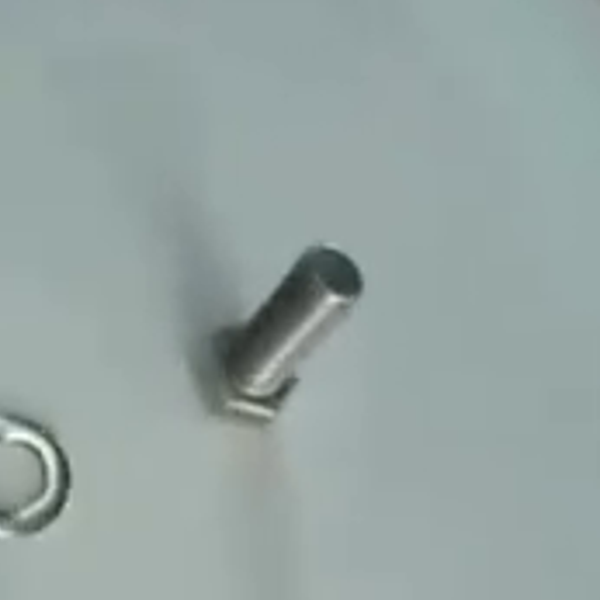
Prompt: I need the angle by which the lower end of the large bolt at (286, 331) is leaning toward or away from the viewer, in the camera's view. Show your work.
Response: Ends: lower (227, 408); upper (343, 253)
Axis, upper to lower (right, down, forward): x=-0.43, y=0.57, z=0.70
Result: away by 48 degrees

